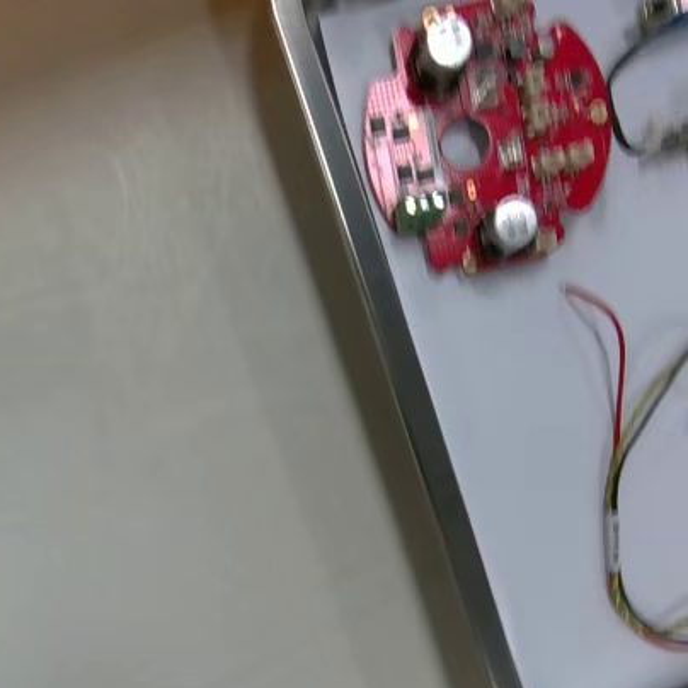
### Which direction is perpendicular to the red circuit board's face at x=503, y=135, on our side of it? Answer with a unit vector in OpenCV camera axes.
(0.26, -0.12, -0.96)

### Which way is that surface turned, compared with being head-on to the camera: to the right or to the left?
right

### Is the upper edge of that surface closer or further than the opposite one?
further

